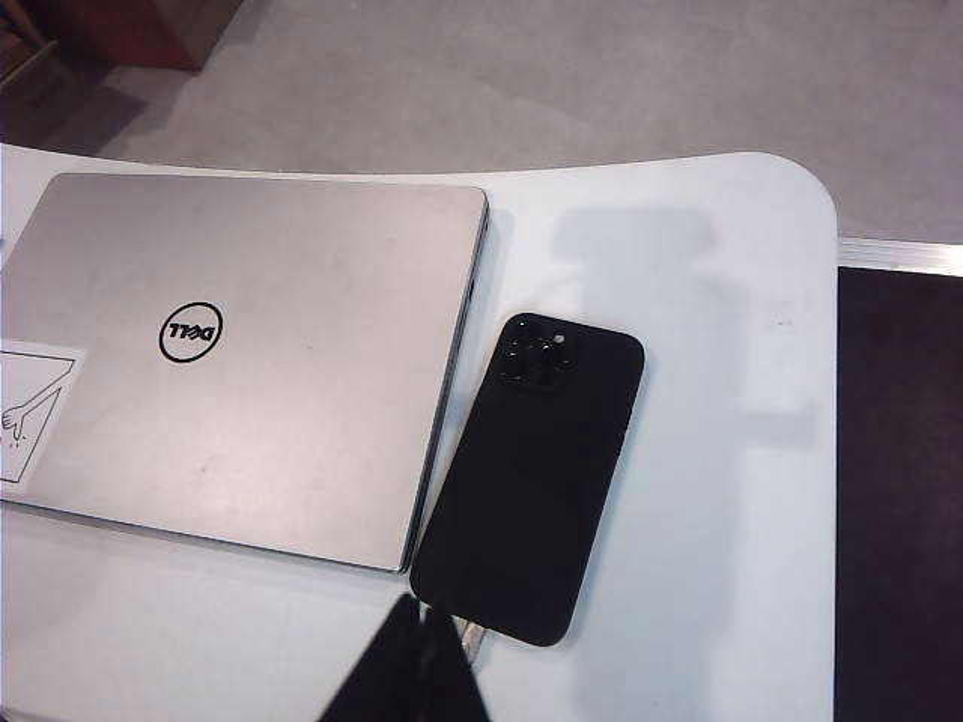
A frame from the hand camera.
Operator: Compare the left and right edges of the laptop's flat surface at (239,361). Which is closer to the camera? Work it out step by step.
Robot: Normal (right, down, forward): x=-0.20, y=-0.41, z=-0.89
Result: right
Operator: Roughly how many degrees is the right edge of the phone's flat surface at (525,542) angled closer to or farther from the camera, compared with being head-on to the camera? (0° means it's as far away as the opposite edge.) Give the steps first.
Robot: Normal (right, down, forward): x=-0.17, y=-0.33, z=-0.93
Result: closer by 6 degrees
